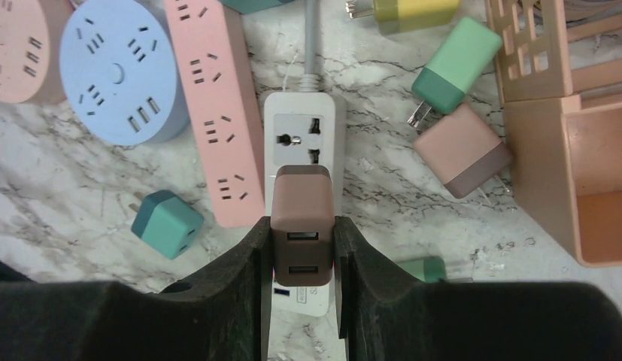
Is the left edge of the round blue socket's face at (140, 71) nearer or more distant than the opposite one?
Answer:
more distant
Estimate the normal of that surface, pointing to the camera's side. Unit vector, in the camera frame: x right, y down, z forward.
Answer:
(-0.29, 0.21, -0.93)
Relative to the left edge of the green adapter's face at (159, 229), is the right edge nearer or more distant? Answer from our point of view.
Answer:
nearer
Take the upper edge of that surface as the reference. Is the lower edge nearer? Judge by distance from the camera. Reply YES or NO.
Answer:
NO
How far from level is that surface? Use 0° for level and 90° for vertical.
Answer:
3 deg
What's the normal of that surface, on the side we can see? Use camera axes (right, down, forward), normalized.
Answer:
(-0.25, 0.24, -0.94)
